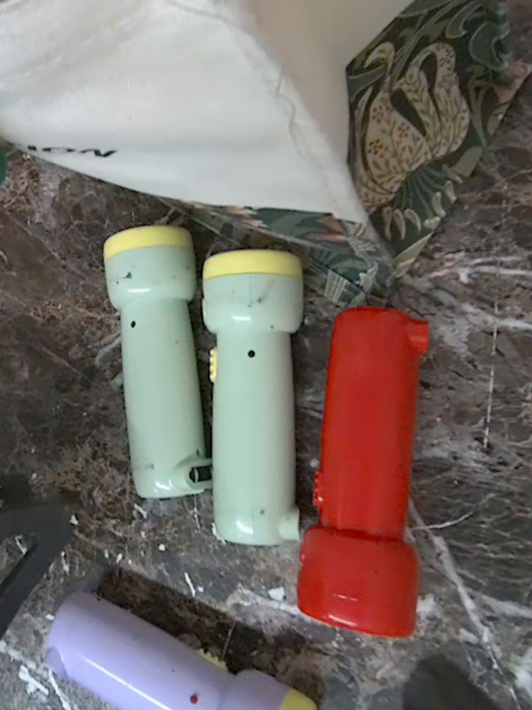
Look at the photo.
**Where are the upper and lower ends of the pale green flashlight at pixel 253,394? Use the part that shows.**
251,250 and 255,544

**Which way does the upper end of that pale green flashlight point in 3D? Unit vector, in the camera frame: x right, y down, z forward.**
(-0.01, -1.00, 0.04)

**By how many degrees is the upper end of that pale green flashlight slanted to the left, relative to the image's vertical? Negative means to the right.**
1

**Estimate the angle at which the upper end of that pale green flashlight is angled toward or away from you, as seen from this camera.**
0 degrees

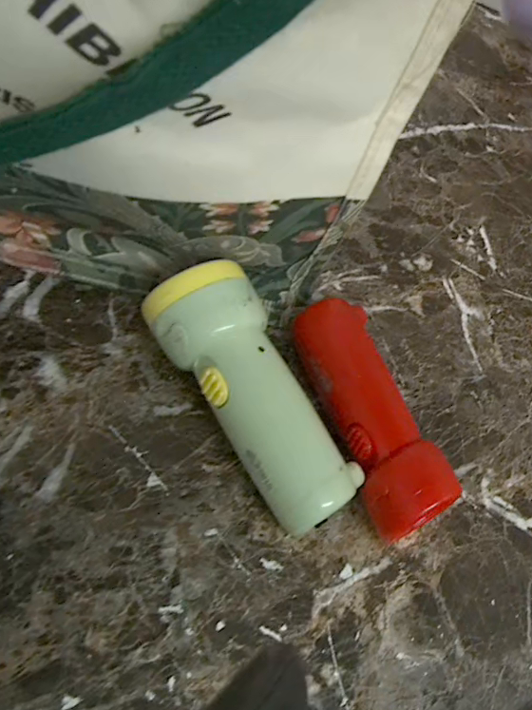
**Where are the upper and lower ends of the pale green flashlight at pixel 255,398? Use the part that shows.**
181,272 and 325,519

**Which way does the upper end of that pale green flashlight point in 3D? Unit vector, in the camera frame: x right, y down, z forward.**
(-0.49, -0.85, 0.18)

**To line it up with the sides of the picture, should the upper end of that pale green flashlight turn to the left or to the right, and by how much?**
turn it right by 30 degrees

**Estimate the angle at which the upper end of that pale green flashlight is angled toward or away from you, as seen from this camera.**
away by 8 degrees

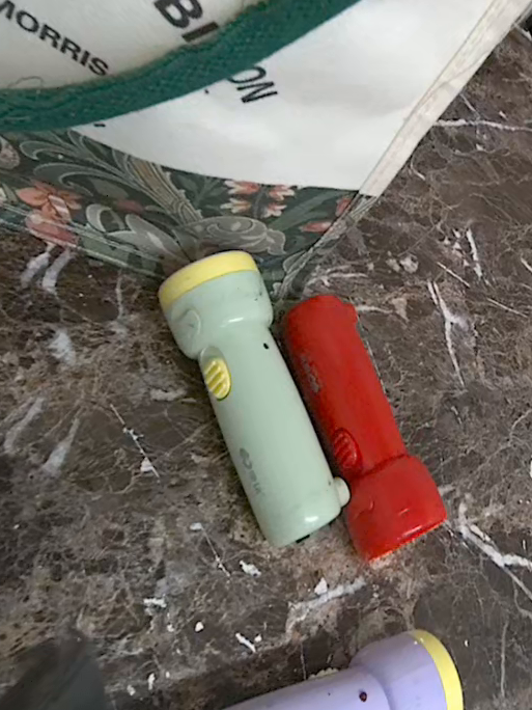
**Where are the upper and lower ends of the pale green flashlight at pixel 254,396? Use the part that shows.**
201,258 and 307,535

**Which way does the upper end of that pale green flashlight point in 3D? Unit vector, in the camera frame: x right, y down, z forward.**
(-0.38, -0.91, 0.15)

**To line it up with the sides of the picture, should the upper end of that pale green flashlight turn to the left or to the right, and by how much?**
turn it right by 21 degrees

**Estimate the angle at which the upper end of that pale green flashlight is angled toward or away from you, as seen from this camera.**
away by 6 degrees

